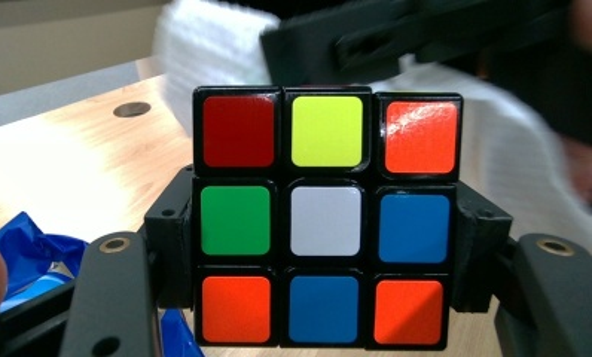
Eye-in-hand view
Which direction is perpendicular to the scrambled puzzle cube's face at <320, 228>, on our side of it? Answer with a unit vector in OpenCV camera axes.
[0.03, 0.05, -1.00]
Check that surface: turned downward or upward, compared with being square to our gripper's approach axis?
up
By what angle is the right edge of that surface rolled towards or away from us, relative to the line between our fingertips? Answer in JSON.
{"direction": "towards", "degrees": 2}
